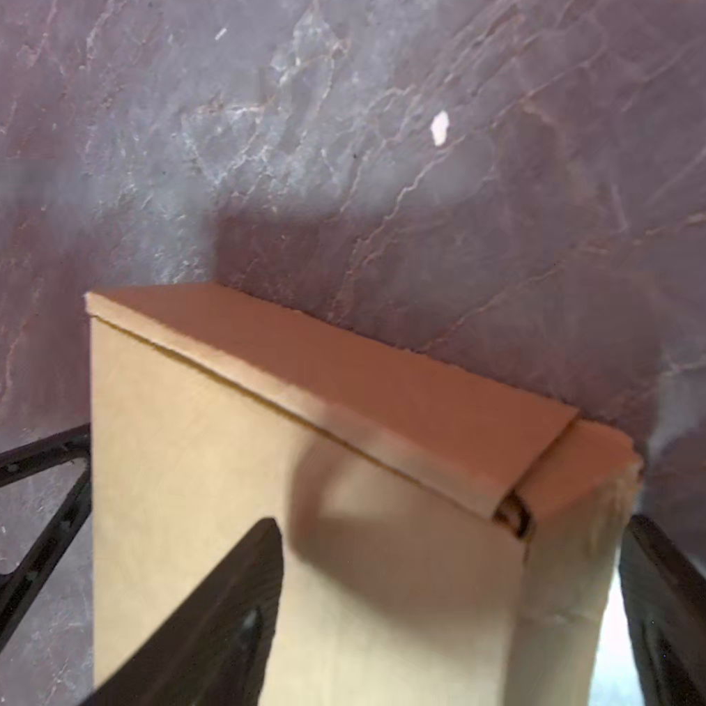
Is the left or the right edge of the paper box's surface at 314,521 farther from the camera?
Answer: Left.
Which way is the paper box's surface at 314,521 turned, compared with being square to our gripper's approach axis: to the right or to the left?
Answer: Left.
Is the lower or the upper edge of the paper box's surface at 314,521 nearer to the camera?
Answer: Upper.
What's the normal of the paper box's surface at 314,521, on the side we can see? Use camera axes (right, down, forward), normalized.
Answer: (-0.67, 0.19, -0.72)
